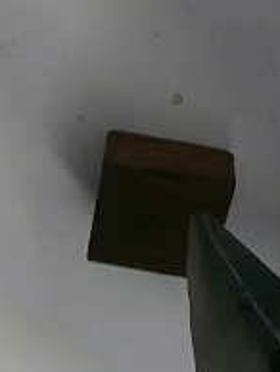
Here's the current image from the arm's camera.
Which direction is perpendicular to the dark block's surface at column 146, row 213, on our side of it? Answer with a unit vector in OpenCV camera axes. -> x=-0.05, y=0.58, z=-0.82
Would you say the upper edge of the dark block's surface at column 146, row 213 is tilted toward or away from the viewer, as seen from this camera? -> Toward the viewer.
